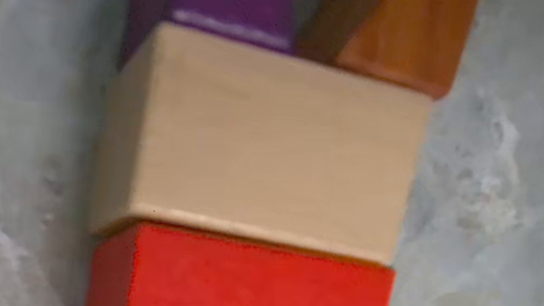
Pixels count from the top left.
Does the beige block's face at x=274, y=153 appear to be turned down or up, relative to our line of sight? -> Up
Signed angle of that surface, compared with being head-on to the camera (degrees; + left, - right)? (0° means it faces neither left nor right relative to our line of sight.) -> -32
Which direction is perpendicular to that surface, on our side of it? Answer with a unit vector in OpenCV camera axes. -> [0.52, -0.19, -0.83]
